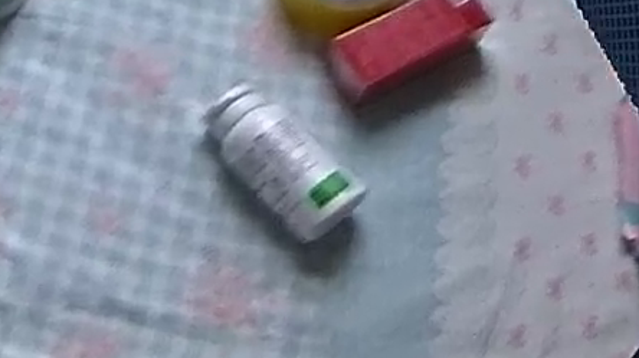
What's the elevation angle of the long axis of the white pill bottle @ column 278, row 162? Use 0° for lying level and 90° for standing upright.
7 degrees
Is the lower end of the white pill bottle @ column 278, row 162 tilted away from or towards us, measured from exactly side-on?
towards us
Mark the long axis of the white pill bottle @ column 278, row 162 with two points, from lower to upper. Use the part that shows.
column 340, row 223 and column 218, row 98
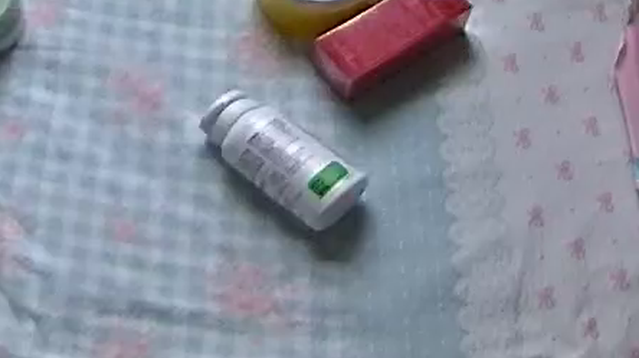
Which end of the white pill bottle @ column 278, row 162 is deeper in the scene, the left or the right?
the left end
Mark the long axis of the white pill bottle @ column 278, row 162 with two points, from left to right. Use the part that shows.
column 211, row 105 and column 348, row 217
